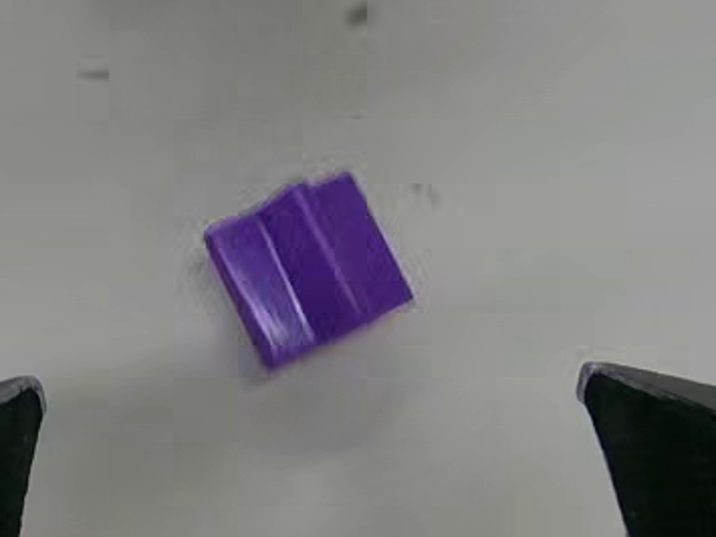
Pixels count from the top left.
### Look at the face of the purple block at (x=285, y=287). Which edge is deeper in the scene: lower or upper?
upper

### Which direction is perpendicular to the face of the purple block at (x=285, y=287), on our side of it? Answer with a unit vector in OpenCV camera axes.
(0.20, -0.16, -0.97)

